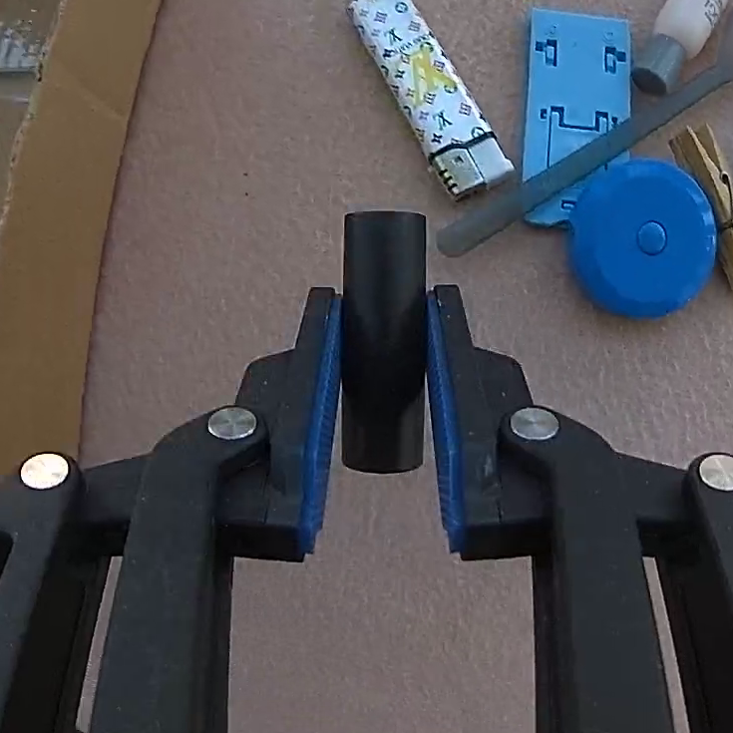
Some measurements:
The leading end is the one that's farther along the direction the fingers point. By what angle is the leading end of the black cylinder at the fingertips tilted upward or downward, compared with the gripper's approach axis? 68° upward
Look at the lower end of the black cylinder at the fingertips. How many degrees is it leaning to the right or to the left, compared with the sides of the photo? 1° to the right
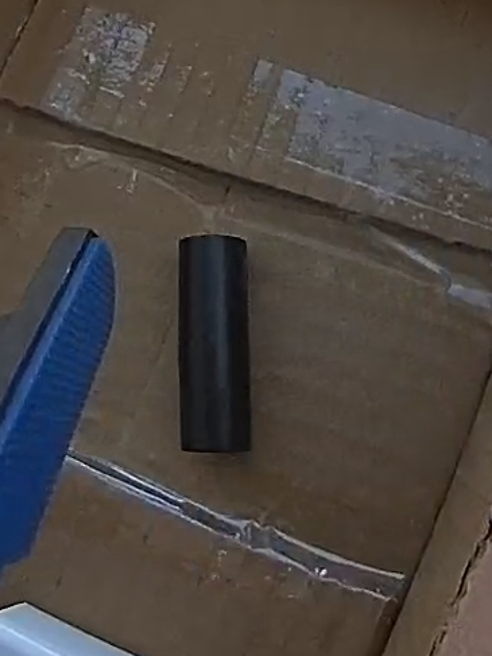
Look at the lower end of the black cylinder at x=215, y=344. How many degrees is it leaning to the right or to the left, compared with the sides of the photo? 0°
